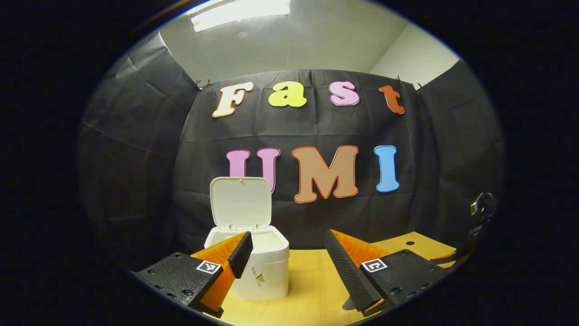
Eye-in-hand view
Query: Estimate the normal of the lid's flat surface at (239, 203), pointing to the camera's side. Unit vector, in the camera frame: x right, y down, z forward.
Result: x=0.37, y=-0.01, z=-0.93
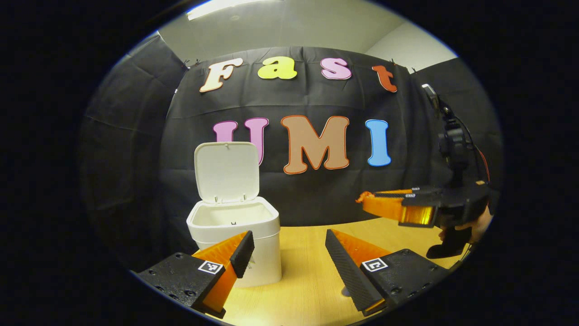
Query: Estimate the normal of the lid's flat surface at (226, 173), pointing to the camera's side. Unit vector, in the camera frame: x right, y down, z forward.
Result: x=0.44, y=0.13, z=-0.89
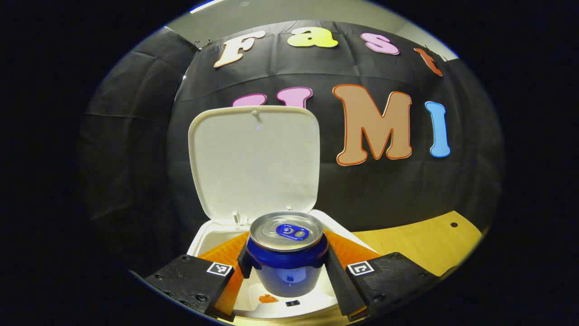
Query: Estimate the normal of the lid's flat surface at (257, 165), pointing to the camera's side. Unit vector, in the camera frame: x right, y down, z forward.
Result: x=0.30, y=0.21, z=-0.93
